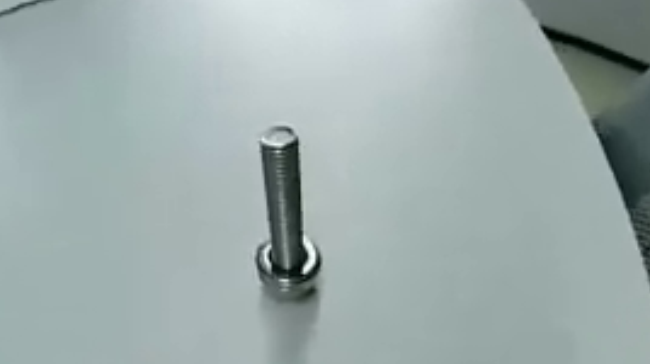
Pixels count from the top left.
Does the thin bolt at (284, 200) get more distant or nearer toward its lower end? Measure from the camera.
more distant
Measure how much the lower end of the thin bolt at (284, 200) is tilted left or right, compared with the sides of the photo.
4 degrees right
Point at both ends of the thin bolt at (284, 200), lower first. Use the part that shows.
(289, 273) and (278, 127)
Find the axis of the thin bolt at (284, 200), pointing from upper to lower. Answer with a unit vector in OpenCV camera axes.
x=-0.01, y=0.74, z=0.67
